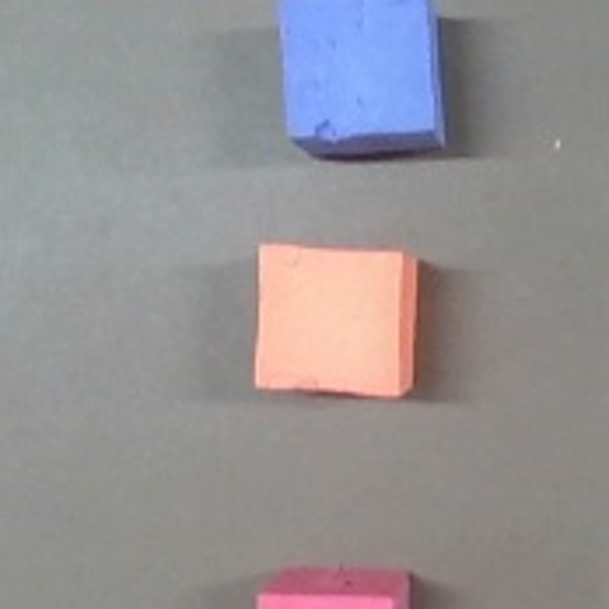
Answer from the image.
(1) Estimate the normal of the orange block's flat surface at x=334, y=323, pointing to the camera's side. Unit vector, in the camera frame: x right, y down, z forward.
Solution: x=-0.18, y=-0.05, z=-0.98
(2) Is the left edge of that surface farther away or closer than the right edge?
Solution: Farther away
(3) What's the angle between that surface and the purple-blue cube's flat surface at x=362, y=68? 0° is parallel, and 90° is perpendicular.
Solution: 4 degrees
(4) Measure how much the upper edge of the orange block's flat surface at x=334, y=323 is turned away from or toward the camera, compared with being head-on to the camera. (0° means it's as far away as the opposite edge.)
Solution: Away from the camera by 2 degrees
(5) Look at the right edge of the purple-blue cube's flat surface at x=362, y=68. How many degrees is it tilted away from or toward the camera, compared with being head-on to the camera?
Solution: Toward the camera by 5 degrees
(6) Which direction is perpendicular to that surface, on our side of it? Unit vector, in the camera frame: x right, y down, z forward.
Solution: x=-0.13, y=0.00, z=-0.99
